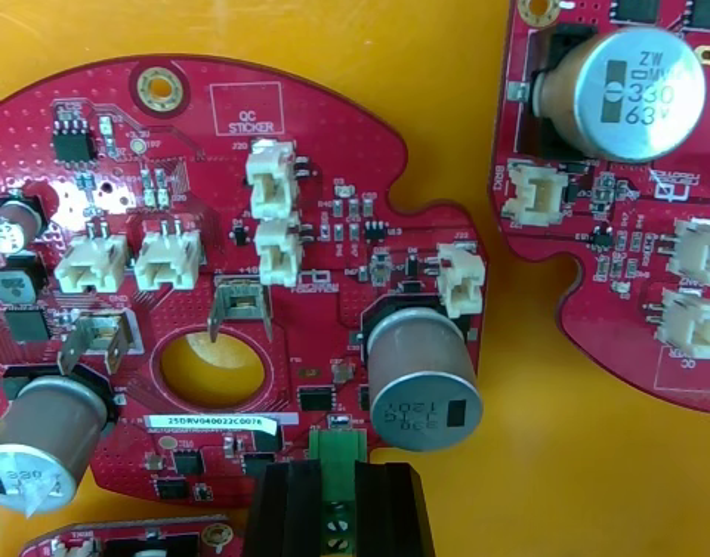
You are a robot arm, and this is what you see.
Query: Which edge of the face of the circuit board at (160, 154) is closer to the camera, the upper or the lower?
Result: upper
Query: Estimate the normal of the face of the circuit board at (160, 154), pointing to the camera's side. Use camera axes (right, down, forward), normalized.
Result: (0.03, 0.48, -0.88)
